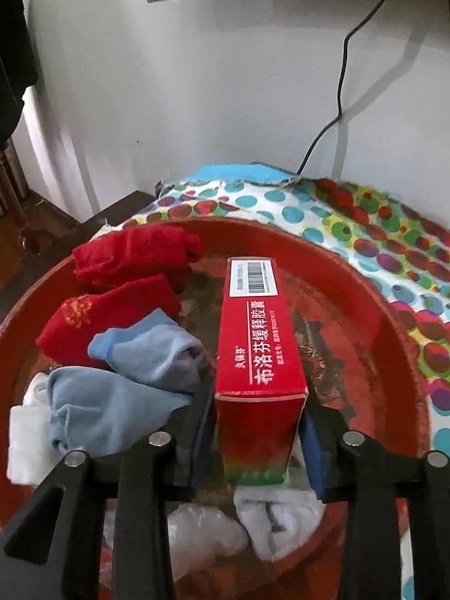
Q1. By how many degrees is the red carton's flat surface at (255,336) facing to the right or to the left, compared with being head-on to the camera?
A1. 7° left.

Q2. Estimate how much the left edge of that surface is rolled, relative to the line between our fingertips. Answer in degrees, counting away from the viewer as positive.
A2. 5

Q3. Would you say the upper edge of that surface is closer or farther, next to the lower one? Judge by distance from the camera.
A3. Farther.

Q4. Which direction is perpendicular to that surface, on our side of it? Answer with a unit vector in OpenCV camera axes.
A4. x=-0.13, y=-0.84, z=-0.52

